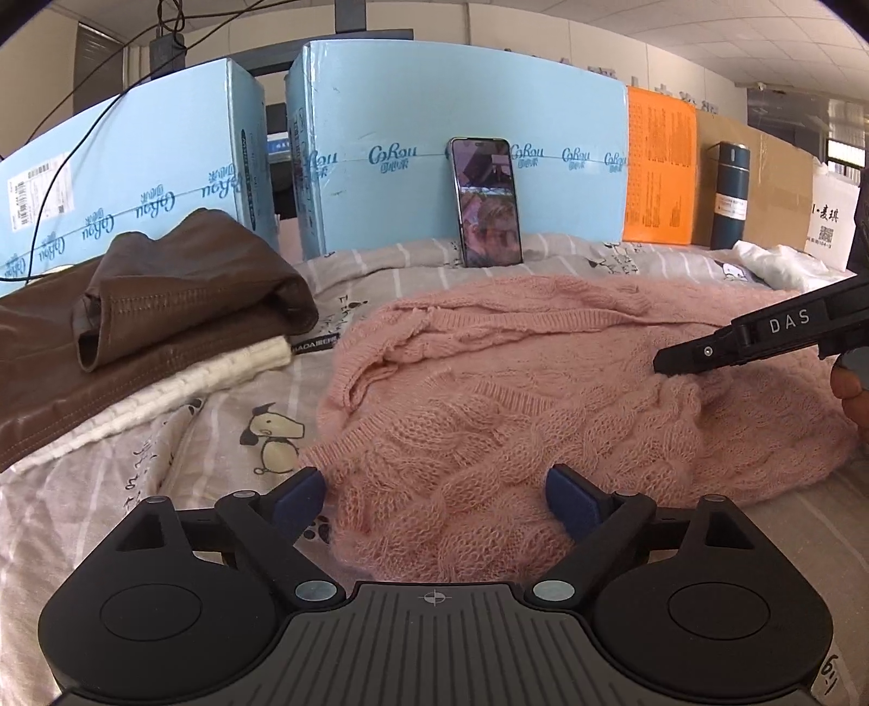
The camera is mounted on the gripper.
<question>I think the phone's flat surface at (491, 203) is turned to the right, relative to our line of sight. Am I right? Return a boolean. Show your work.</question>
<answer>Normal (right, down, forward): (0.31, 0.16, -0.94)
Result: True</answer>
